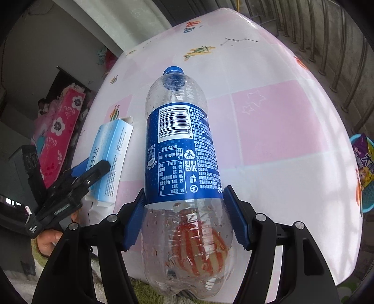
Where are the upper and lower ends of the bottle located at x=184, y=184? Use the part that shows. x=174, y=66 and x=195, y=299
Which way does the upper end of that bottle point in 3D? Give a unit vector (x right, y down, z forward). (-0.09, -0.91, 0.42)
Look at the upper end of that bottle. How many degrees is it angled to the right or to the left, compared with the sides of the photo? left by 5 degrees
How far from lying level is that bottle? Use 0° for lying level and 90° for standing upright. 2 degrees
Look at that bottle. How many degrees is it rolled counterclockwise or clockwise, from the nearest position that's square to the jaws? CCW by 7 degrees
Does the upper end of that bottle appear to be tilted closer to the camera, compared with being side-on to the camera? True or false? false
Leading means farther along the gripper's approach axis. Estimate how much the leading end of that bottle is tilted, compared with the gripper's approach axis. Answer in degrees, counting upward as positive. 51
